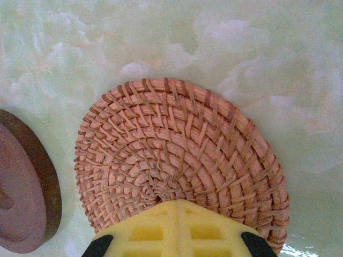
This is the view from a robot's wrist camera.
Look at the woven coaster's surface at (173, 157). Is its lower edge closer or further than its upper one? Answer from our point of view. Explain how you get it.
Normal (right, down, forward): (-0.40, 0.19, -0.90)
Result: Further
